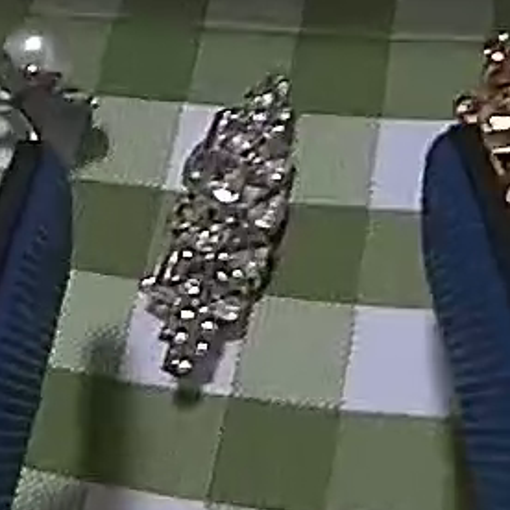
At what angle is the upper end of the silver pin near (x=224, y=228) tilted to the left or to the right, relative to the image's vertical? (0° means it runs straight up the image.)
18° right
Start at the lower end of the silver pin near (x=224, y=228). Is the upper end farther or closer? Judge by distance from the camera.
farther
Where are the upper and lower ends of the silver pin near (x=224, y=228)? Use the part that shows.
(x=274, y=74) and (x=174, y=381)
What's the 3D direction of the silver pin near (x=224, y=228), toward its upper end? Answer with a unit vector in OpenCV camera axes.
[0.28, -0.92, 0.28]
